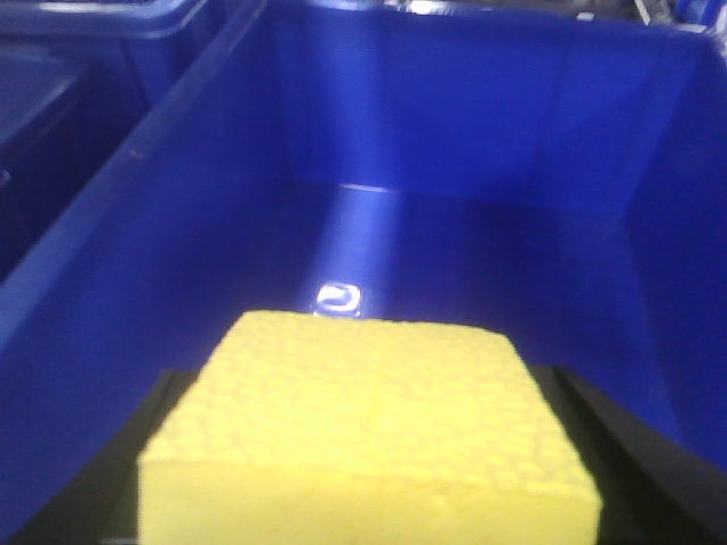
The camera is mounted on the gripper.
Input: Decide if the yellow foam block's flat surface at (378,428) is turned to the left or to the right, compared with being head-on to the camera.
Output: right
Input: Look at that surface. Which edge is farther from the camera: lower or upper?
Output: upper
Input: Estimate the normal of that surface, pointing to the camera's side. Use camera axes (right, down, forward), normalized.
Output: [0.08, -0.93, -0.37]
